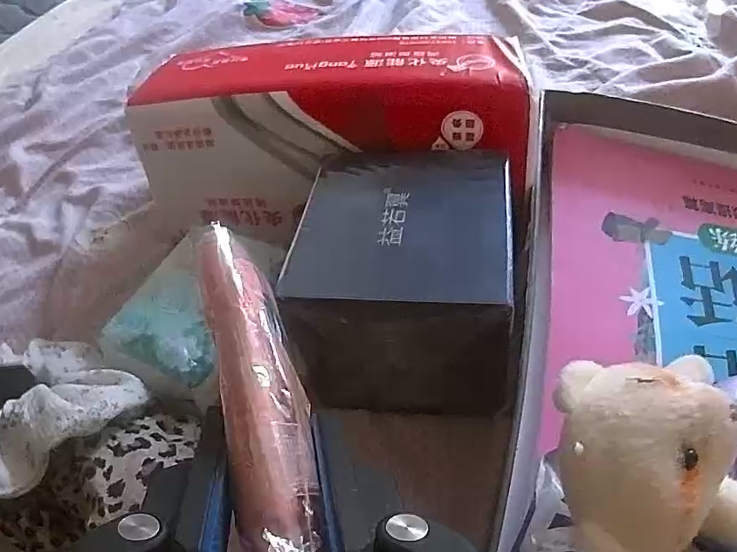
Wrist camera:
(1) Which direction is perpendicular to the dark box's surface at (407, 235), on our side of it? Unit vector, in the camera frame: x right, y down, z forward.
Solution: (-0.16, -0.65, -0.74)
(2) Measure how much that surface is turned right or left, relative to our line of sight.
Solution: 9° left
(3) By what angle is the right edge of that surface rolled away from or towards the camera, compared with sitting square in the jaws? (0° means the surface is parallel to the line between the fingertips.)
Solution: 16° towards
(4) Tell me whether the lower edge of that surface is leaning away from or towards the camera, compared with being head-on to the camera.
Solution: Towards
